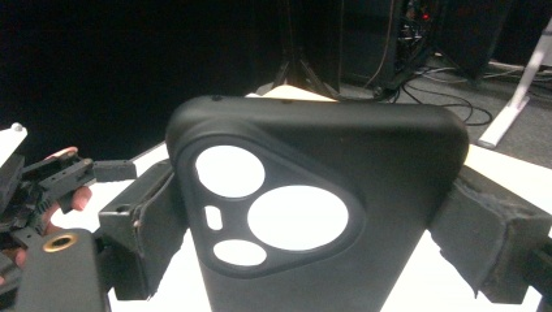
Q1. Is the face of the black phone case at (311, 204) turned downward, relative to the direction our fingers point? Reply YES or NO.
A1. YES

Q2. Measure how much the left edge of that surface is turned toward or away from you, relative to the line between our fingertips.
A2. 1 degree away from me

